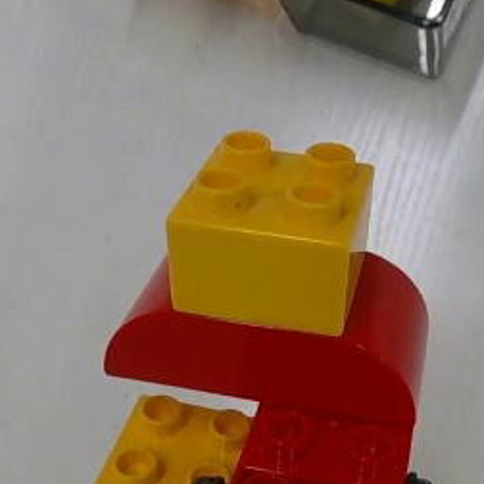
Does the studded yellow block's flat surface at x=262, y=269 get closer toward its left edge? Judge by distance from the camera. no
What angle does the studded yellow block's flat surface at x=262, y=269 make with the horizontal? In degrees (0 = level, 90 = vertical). 37 degrees
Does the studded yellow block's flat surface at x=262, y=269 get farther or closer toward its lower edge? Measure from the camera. farther
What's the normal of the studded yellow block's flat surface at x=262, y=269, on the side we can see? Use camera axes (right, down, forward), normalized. x=-0.25, y=0.46, z=-0.85
